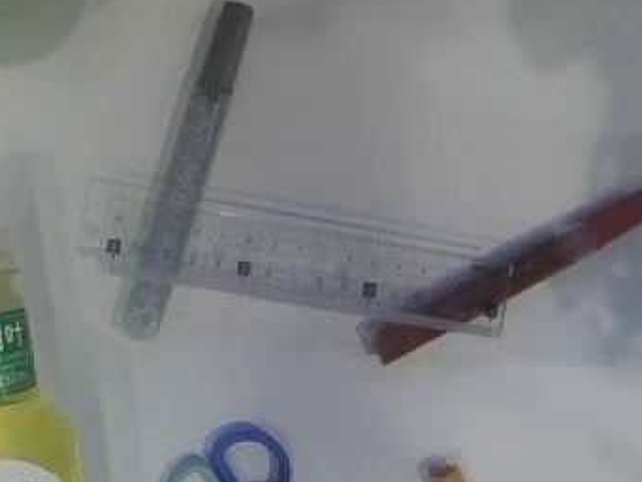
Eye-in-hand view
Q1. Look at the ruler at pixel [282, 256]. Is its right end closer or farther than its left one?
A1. Farther.

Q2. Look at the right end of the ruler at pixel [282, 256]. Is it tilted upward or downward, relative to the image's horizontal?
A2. Down.

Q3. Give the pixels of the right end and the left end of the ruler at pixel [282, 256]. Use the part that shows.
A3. [510, 294] and [81, 221]

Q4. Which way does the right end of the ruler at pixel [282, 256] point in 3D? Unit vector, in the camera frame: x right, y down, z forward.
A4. [0.90, 0.17, 0.41]

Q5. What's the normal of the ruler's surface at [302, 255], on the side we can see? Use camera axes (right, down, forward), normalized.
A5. [0.41, -0.06, -0.91]

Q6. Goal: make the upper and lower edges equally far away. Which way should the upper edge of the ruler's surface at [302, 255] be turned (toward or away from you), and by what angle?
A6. Turn it toward me by 3°.

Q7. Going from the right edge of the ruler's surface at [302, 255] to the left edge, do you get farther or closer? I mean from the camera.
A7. Closer.

